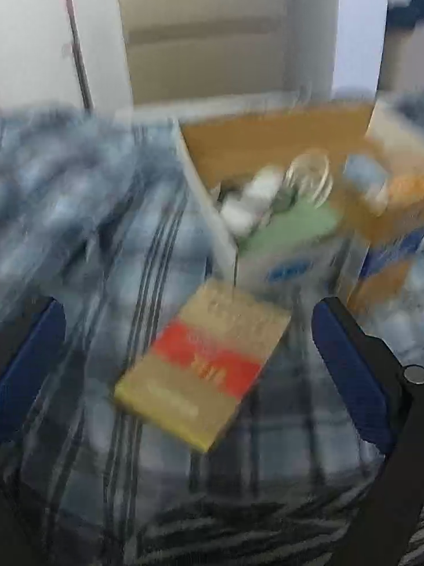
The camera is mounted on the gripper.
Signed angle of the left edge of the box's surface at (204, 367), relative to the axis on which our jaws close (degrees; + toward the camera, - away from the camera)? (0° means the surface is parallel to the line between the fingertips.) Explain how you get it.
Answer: Normal (right, down, forward): x=-0.01, y=-0.63, z=-0.78
Line between the fingertips: x=1.00, y=0.00, z=0.08
Result: -4
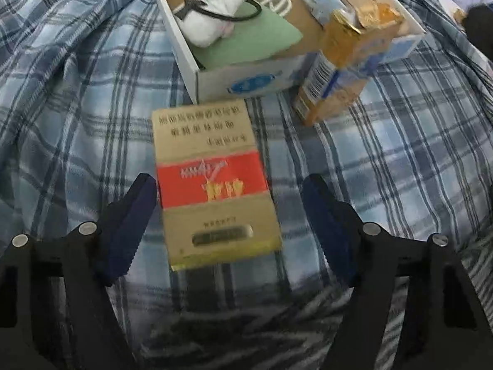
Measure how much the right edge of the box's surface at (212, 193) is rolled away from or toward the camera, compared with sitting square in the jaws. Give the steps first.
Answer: Normal (right, down, forward): x=0.14, y=-0.28, z=-0.95
Line between the fingertips: x=1.00, y=-0.01, z=0.08
Result: away from the camera by 4°
